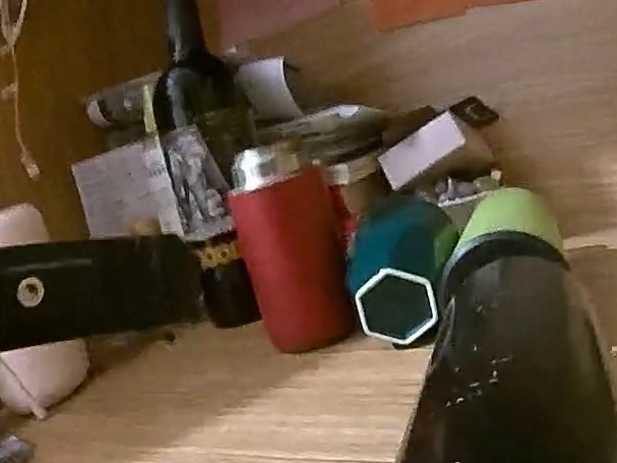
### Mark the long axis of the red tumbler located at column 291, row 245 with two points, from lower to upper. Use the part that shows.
column 321, row 346 and column 264, row 144

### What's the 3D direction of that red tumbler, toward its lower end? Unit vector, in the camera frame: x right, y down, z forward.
(0.28, 0.95, 0.10)

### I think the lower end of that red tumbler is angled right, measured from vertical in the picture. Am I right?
Yes.

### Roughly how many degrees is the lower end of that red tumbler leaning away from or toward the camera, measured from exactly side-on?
Away by 7 degrees.

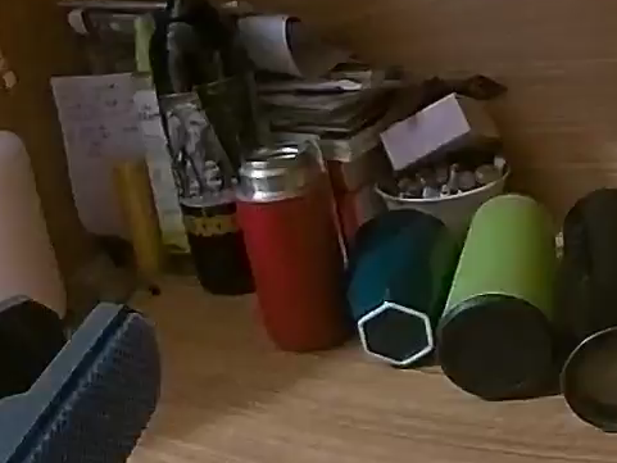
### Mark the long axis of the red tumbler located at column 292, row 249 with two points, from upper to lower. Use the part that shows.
column 274, row 147 and column 313, row 351

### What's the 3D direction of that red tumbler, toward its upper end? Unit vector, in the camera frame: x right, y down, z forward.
(-0.17, -0.94, -0.29)

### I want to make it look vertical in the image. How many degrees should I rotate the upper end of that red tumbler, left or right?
Turn it right by 11 degrees.

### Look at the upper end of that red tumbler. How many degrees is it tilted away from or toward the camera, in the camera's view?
Toward by 18 degrees.

